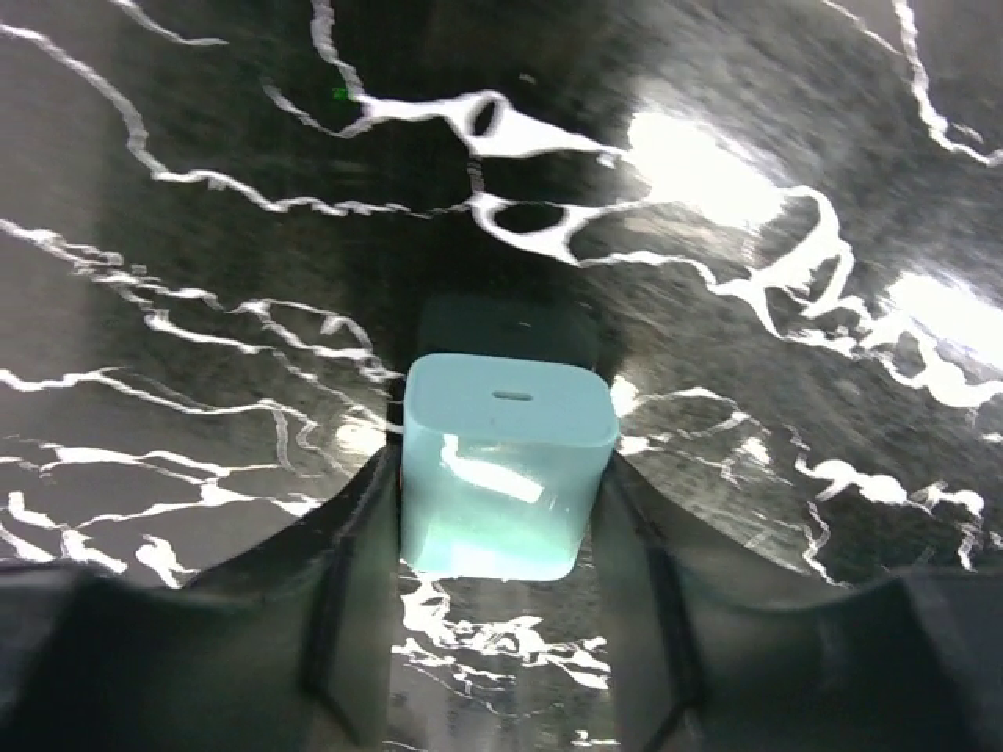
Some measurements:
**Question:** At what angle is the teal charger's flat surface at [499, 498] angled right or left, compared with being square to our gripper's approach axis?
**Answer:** Right by 1 deg.

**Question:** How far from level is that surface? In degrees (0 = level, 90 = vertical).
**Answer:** 0 deg.

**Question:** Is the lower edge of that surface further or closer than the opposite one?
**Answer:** Further.

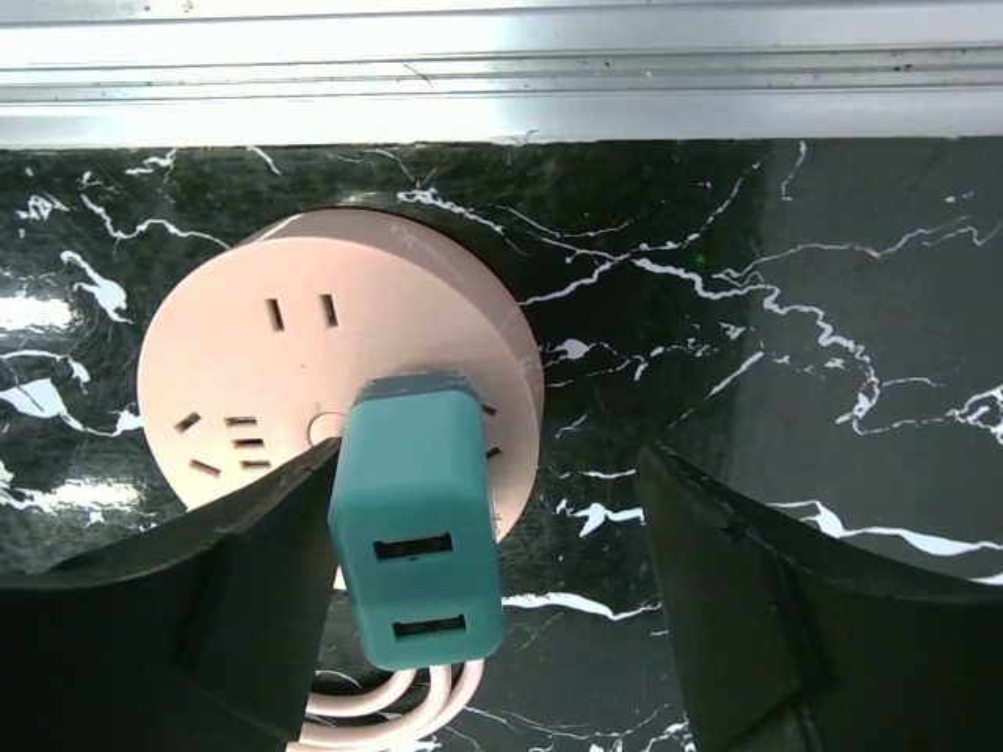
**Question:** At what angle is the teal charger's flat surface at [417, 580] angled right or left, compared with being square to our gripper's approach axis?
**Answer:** Right by 5 deg.

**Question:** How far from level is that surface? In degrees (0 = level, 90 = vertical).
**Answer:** 10 deg.

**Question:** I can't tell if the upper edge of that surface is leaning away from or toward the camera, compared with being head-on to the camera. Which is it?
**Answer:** Toward.

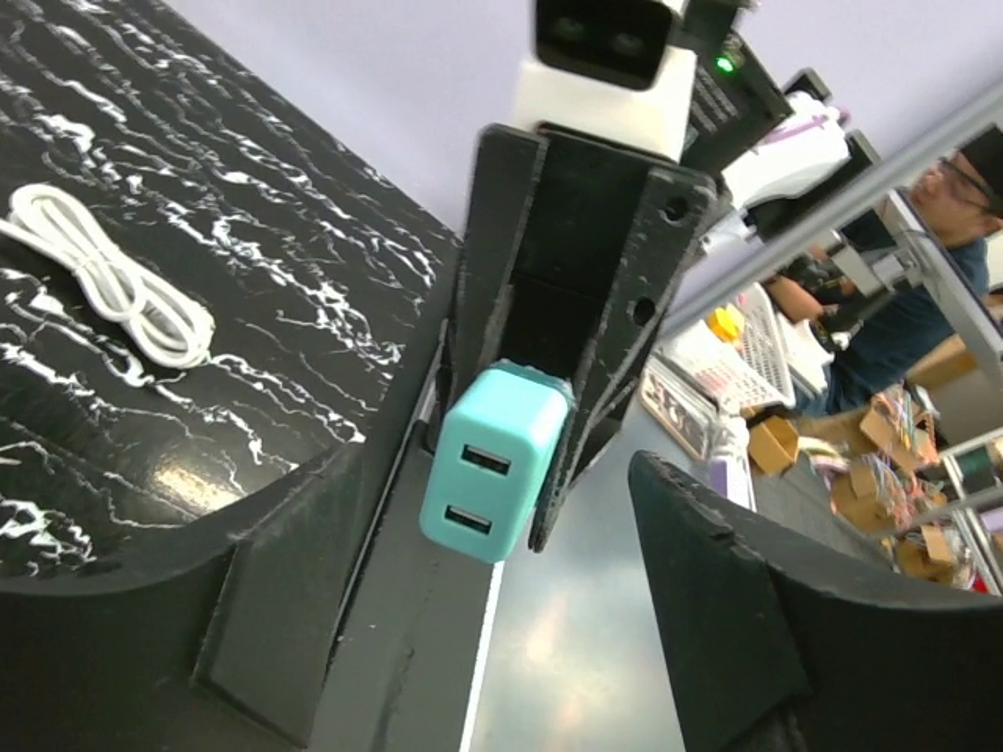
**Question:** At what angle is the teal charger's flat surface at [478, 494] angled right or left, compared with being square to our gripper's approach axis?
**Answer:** Left by 14 deg.

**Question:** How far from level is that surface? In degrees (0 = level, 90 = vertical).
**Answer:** 72 deg.

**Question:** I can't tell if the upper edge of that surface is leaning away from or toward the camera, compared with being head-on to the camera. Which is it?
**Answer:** Toward.

